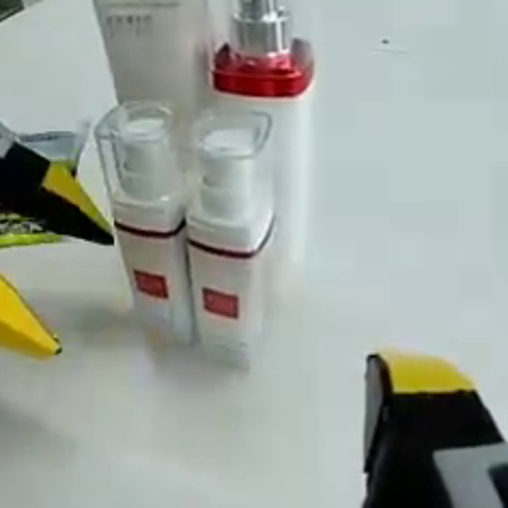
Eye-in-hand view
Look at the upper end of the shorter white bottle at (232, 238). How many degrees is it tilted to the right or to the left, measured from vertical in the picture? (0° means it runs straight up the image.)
3° right
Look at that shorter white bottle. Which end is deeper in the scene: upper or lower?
lower
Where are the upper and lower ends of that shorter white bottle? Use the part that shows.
(236, 112) and (221, 364)
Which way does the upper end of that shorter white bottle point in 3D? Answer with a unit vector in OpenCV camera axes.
(0.07, -0.77, -0.64)
